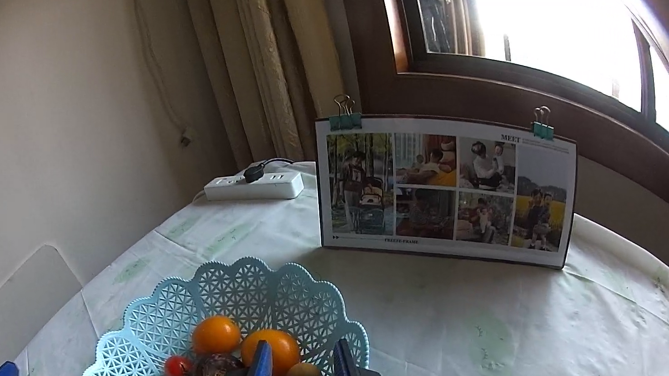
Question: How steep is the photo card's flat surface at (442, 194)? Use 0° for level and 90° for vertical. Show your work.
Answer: Normal (right, down, forward): [-0.26, 0.13, -0.96]
Up: [-0.12, -0.90, -0.42]
Result: 72 deg

